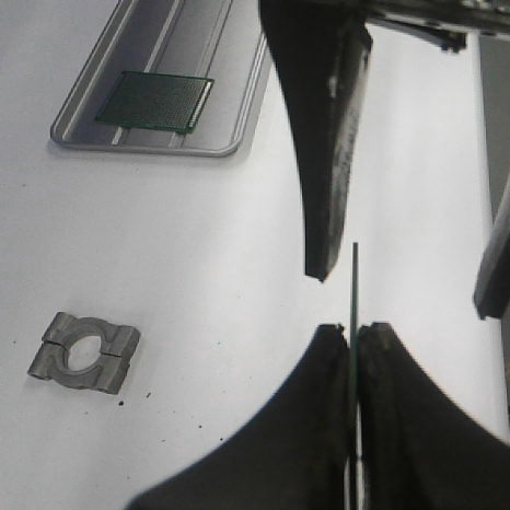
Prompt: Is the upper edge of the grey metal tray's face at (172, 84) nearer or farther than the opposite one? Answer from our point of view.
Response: farther

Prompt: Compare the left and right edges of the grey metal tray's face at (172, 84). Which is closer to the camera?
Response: the right edge

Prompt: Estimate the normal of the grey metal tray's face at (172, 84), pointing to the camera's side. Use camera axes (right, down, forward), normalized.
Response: (-0.18, -0.52, -0.84)

